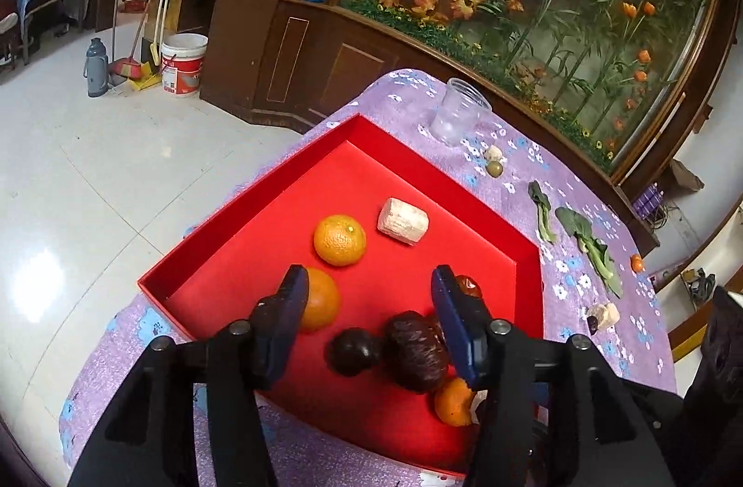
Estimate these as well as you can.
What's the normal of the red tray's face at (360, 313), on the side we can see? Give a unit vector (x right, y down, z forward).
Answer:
x=0.44, y=-0.53, z=-0.73
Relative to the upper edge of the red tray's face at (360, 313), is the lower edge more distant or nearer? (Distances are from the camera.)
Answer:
Nearer
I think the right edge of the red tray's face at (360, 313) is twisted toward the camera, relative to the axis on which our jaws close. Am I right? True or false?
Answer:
False
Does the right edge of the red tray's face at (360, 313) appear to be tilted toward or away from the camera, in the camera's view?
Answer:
Away from the camera
